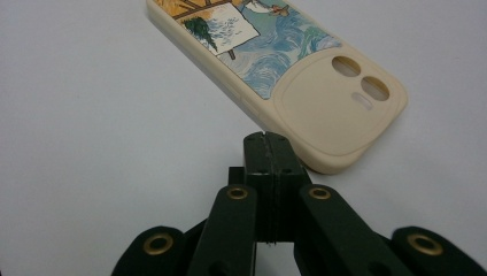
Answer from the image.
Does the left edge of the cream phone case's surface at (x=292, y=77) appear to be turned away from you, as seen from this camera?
No
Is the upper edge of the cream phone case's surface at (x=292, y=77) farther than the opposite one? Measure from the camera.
Yes
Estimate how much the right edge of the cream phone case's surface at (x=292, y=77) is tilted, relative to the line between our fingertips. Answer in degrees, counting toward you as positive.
-4
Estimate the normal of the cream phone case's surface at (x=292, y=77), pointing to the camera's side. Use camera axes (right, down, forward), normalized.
(0.08, -0.46, -0.88)
